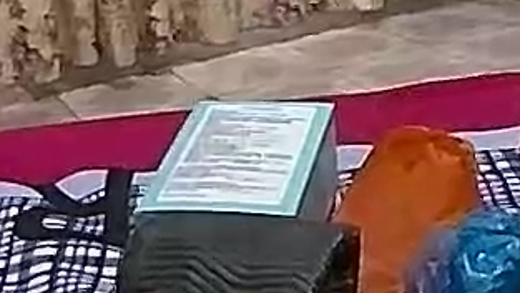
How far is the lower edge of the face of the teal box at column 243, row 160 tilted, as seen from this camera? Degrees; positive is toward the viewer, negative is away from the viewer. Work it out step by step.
Normal (right, down, forward): [-0.08, -0.88, -0.47]
Result: 61
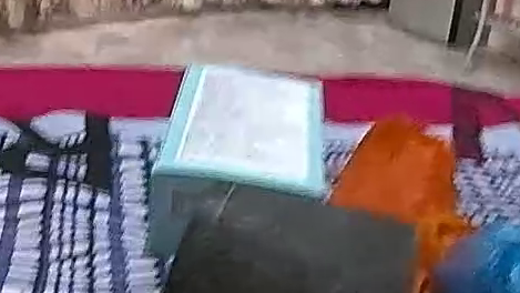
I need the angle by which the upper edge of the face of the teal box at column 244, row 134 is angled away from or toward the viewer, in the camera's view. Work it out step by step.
Normal (right, down, forward): [0.16, -0.84, -0.52]
Result: away by 59 deg
